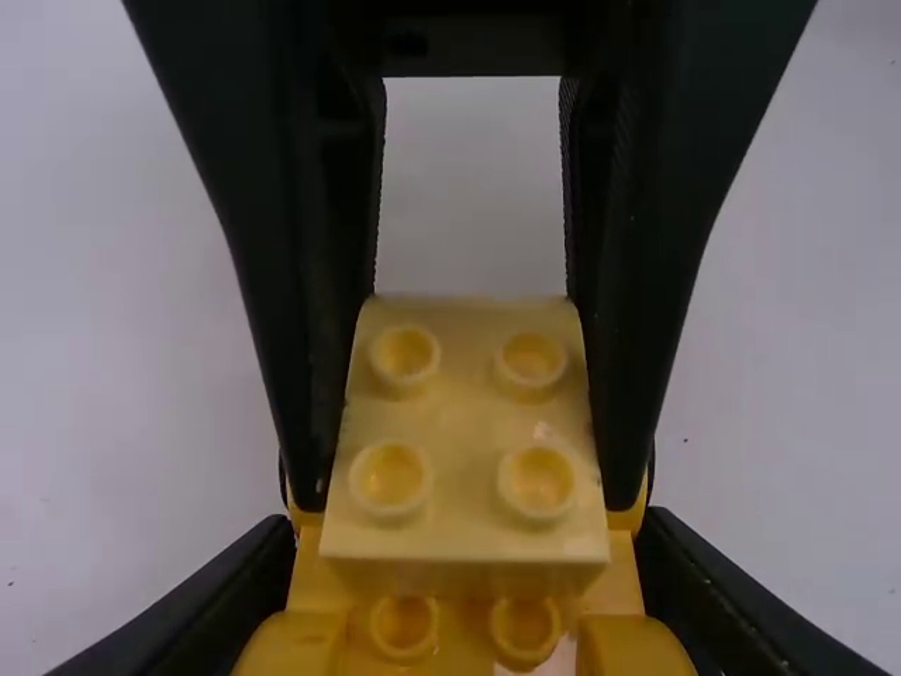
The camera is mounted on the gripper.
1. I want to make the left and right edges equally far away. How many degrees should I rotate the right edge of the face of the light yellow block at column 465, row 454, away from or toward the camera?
turn it 2° toward the camera
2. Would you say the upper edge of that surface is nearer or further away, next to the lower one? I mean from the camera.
further away
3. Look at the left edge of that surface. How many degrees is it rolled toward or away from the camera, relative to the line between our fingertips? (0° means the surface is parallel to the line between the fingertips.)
2° toward the camera
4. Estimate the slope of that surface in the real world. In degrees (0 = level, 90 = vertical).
5°
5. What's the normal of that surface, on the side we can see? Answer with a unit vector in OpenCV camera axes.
[0.00, -0.55, -0.84]
